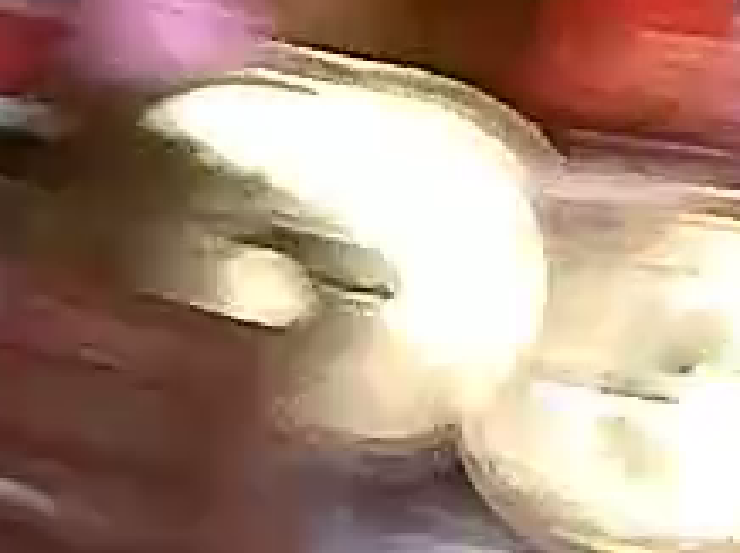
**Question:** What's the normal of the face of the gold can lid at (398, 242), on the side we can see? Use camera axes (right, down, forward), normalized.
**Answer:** x=0.17, y=0.04, z=-0.98

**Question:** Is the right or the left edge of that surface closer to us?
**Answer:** left

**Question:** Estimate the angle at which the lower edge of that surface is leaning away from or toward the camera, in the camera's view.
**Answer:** 1° away

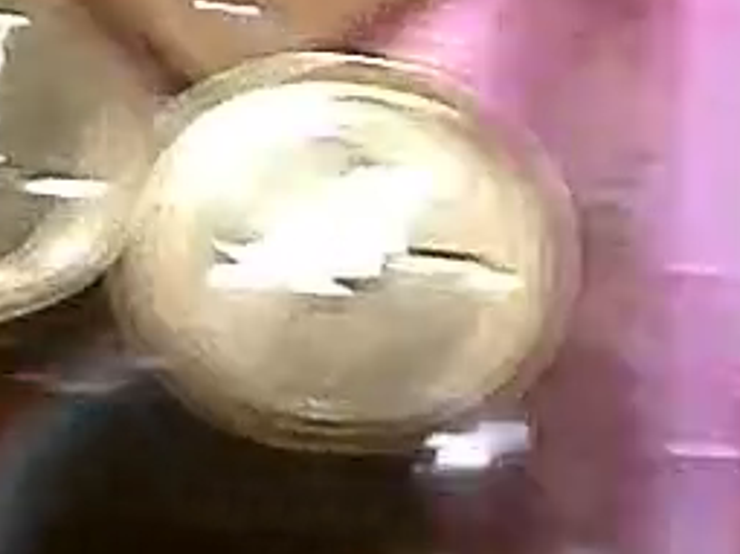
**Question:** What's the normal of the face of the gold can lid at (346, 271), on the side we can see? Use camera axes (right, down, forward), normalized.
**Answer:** x=0.00, y=-0.06, z=-1.00

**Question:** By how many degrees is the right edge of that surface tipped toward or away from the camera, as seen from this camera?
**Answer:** 1° toward

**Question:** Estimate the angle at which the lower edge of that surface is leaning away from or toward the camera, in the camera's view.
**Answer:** 4° toward

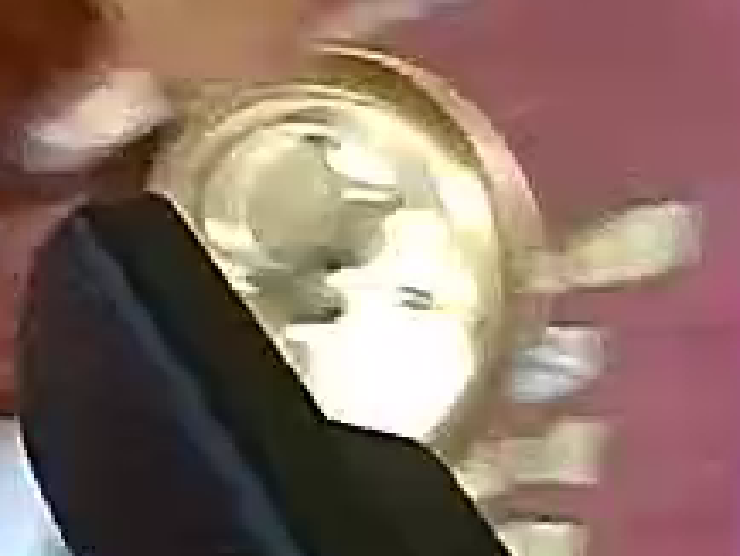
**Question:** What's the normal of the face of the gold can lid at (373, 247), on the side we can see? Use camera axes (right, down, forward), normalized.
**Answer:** x=0.54, y=-0.12, z=-0.83

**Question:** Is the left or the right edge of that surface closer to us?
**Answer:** left

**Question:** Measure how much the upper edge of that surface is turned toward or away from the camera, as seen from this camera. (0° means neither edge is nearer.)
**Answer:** 9° away

